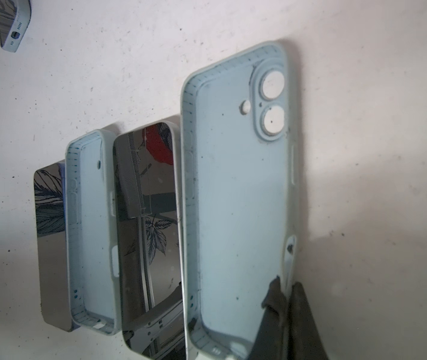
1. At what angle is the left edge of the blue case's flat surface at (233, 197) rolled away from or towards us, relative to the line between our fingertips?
away by 24°
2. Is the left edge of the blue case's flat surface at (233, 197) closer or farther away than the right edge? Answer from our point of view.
farther away
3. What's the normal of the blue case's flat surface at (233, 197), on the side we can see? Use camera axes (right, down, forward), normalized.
(-0.68, 0.01, -0.73)
